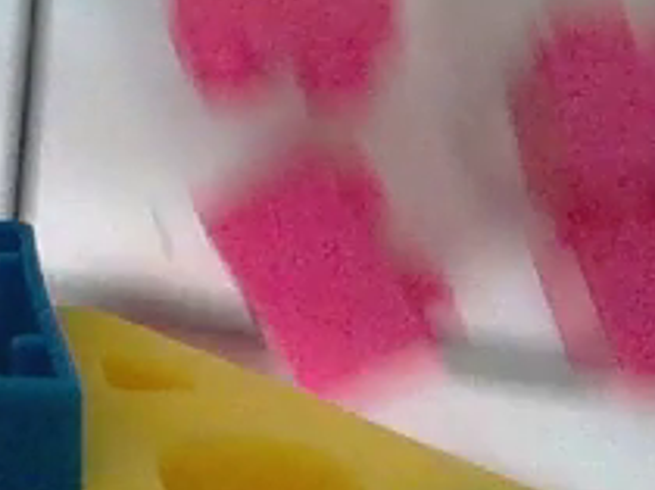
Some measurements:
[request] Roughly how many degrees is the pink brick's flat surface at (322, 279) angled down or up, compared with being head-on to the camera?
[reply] 0°
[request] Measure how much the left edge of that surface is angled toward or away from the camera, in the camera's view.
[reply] toward by 3°
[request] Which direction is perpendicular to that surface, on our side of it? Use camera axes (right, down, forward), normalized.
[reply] x=0.06, y=-0.03, z=-1.00
